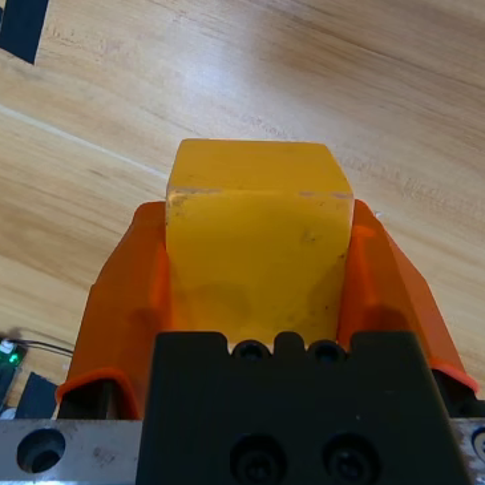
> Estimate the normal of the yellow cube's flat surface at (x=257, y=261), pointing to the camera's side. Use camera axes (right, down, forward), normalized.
x=0.02, y=0.45, z=-0.89
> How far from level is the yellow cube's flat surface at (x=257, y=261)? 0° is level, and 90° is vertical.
9°.
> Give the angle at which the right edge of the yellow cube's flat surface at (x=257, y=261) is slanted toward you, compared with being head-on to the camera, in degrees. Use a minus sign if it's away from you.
-3
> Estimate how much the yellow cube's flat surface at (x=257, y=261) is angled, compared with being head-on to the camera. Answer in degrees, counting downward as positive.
29
